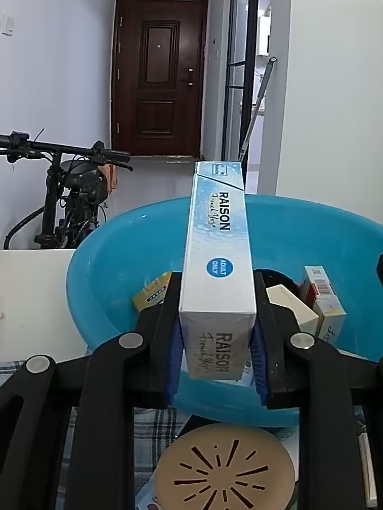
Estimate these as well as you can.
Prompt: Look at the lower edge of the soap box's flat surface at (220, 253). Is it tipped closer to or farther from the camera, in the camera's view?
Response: Closer.

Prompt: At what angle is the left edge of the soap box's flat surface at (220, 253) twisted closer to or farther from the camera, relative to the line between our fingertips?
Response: Closer by 1°.

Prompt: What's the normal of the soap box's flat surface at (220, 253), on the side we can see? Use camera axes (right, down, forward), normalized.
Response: x=-0.02, y=-0.68, z=-0.73

